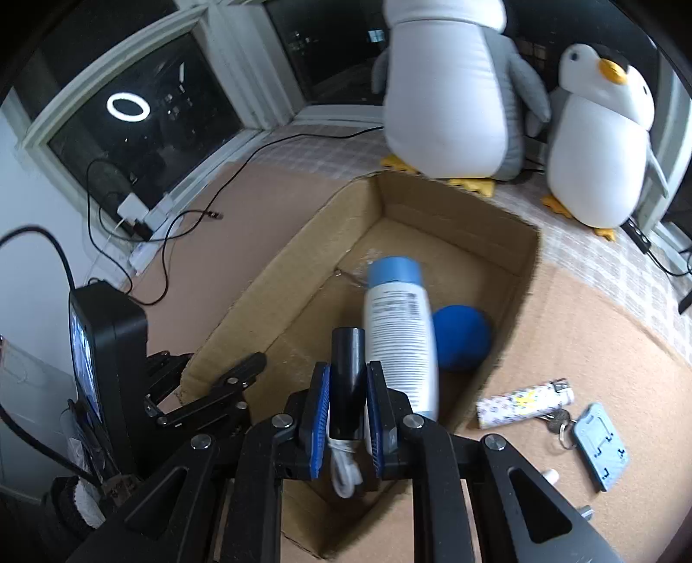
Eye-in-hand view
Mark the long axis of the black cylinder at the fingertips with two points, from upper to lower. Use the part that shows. (349, 327) and (346, 439)
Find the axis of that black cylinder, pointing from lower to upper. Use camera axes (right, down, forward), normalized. x=0.03, y=-0.95, z=0.32
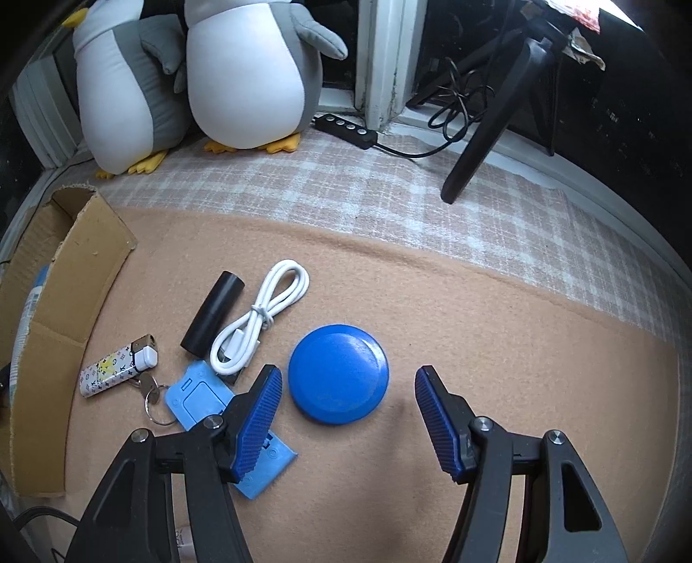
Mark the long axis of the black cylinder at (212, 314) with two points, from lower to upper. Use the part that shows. (190, 354) and (236, 275)
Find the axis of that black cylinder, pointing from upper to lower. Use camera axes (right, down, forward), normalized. x=-0.39, y=0.80, z=-0.45
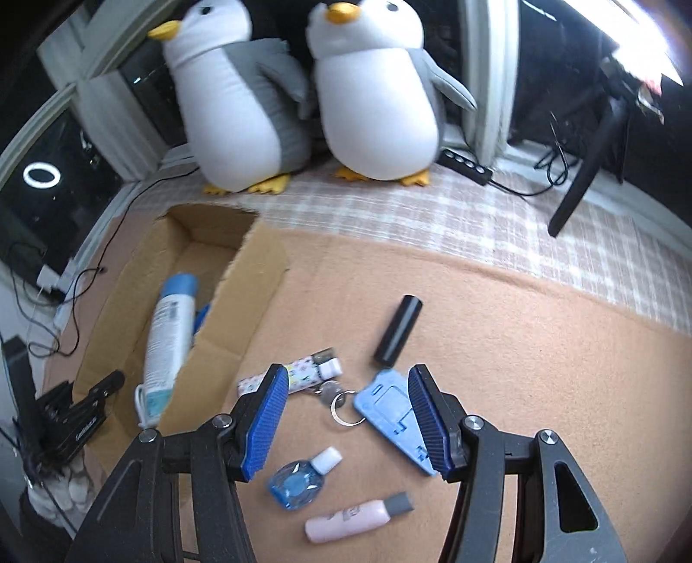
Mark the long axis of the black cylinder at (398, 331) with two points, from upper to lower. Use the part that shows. (415, 296) and (381, 364)
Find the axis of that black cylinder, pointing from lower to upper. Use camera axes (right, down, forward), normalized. x=0.48, y=-0.80, z=0.35
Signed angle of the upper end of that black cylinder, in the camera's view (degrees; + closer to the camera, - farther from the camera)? -17
